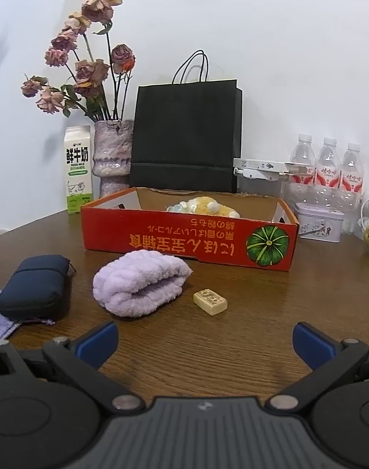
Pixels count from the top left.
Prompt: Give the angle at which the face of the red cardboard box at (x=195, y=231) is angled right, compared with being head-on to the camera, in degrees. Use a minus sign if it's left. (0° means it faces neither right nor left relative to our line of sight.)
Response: -12

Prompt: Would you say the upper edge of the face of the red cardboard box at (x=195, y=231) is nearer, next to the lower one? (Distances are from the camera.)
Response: yep

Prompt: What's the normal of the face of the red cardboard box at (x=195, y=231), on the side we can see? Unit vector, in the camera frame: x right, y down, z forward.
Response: (-0.23, 0.34, -0.91)

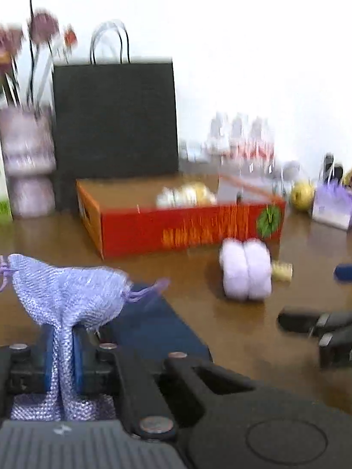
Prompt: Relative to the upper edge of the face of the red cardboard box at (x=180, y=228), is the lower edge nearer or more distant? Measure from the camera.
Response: more distant

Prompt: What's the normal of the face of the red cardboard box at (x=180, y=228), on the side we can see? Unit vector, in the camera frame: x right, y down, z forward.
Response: (0.40, 0.36, -0.84)

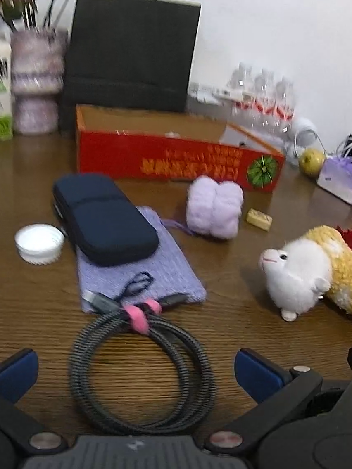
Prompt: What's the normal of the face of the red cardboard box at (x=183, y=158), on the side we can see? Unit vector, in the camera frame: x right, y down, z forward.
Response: (0.27, 0.58, -0.77)

